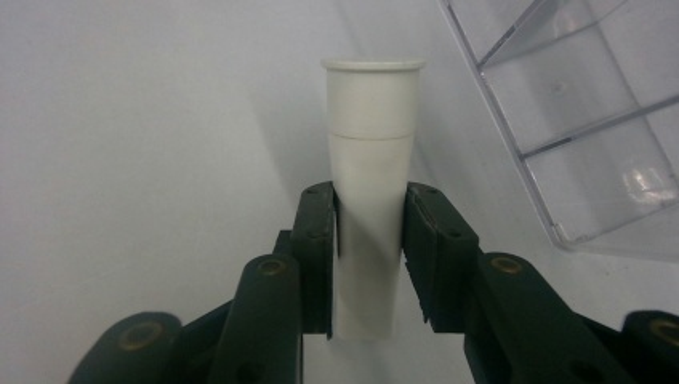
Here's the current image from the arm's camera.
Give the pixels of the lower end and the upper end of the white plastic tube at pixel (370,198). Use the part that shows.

(368,339) and (372,59)

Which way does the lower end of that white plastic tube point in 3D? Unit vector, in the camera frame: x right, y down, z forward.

[0.02, 0.92, 0.40]

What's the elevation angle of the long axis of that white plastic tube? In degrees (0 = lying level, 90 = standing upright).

29 degrees.

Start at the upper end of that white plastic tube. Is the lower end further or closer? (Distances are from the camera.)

Further.

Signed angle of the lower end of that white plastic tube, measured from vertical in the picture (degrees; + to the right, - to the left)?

-1

